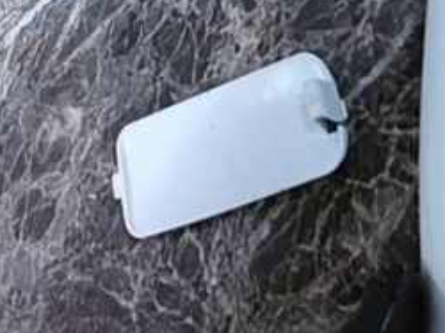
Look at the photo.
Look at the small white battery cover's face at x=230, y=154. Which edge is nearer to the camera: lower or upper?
Lower.
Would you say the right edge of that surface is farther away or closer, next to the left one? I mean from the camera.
Closer.
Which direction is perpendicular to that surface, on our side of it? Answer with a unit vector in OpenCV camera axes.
x=-0.58, y=-0.18, z=-0.80
